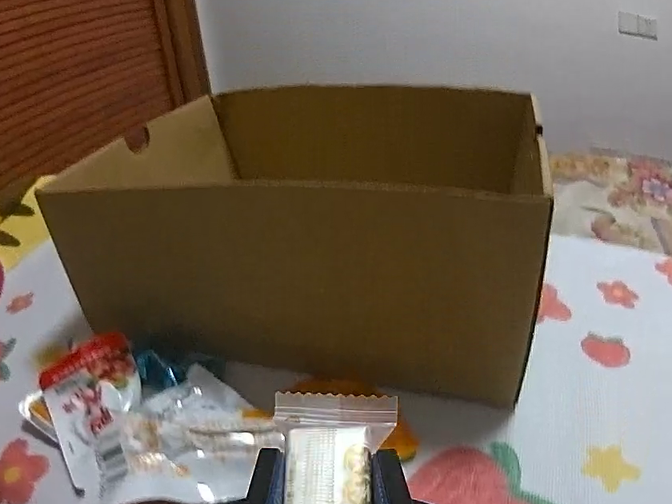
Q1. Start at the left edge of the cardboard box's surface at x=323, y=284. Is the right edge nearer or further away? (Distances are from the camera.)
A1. Nearer.

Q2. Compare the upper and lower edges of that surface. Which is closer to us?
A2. The upper edge.

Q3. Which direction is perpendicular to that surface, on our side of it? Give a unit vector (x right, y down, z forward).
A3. [-0.31, 0.53, -0.79]

